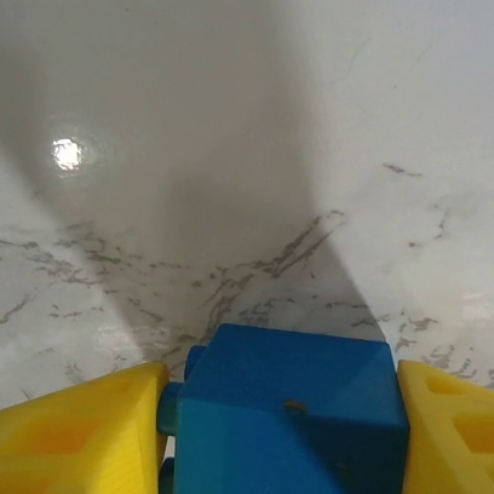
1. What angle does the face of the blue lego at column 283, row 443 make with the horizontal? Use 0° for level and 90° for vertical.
11 degrees
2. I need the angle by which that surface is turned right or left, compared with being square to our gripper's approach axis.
left by 2 degrees
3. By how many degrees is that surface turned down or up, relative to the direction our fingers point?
up by 26 degrees
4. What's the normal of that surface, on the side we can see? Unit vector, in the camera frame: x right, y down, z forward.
(-0.09, 0.06, -0.99)
